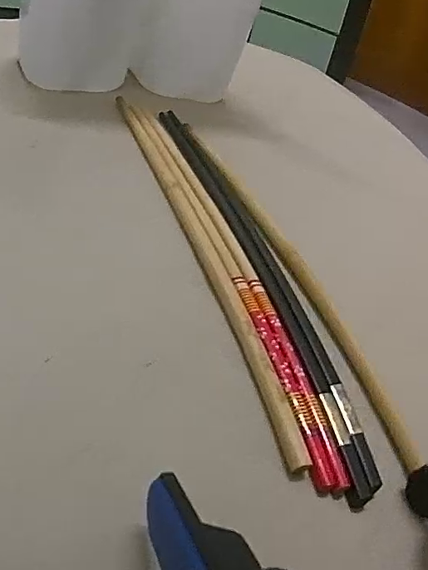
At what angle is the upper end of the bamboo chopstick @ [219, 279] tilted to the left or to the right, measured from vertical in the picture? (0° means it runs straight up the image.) 26° to the left
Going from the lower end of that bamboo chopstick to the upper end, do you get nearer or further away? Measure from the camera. Further away
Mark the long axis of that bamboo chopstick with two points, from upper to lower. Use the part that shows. [117, 97] and [299, 472]
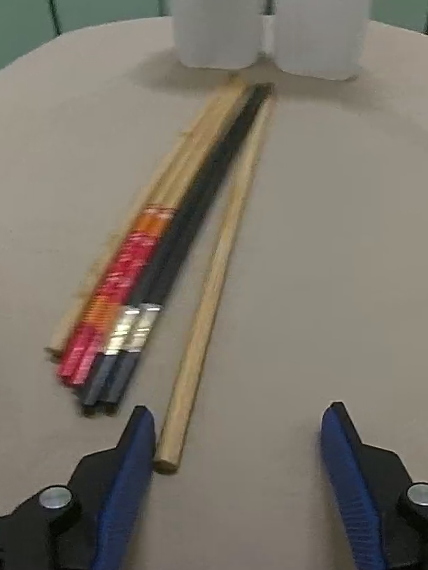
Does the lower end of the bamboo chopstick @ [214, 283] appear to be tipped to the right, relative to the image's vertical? No
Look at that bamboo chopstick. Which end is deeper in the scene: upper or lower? The upper end
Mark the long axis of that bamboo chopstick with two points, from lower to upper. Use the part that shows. [163, 472] and [269, 95]
